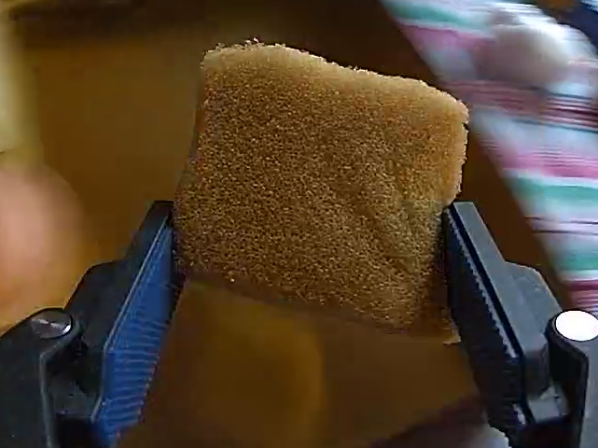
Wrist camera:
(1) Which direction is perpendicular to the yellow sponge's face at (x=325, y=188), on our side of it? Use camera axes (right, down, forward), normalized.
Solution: [-0.02, -0.03, -1.00]
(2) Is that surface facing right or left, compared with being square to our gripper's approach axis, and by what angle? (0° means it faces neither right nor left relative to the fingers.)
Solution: 1° left
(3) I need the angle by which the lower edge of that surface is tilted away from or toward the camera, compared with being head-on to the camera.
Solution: 5° toward
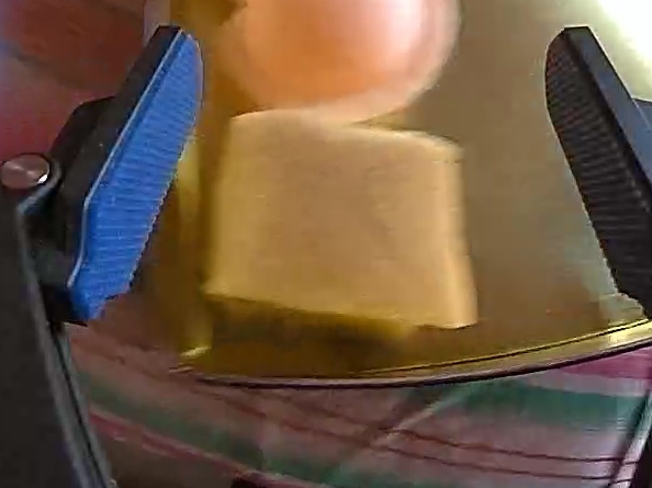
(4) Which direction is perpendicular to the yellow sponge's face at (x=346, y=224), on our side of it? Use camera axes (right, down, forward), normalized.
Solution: [0.17, -0.15, -0.97]
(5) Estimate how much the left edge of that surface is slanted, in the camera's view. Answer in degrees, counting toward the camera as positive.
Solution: 12
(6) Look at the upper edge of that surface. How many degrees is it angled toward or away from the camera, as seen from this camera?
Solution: 11° away
